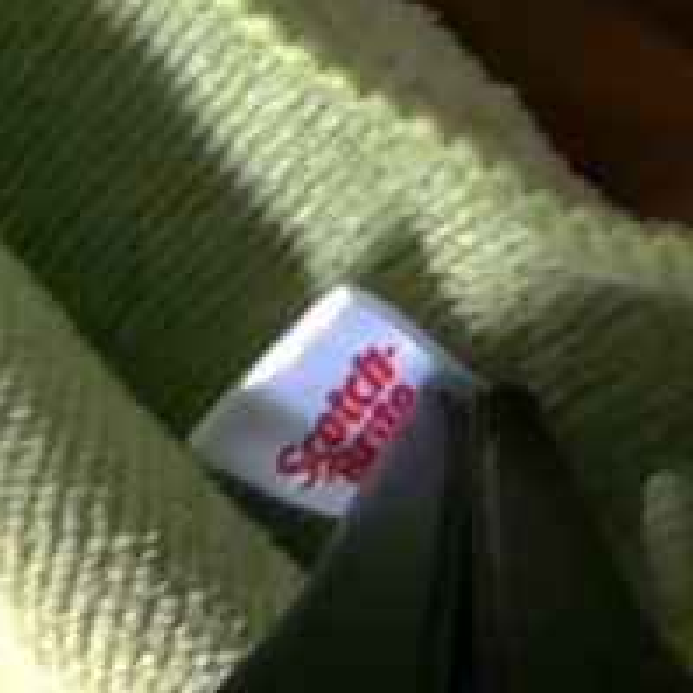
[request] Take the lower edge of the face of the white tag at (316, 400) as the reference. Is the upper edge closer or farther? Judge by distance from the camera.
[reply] closer
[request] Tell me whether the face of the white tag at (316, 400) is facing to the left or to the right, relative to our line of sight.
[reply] left
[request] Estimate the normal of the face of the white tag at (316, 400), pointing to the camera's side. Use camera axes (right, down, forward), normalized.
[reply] (-0.33, 0.45, -0.83)
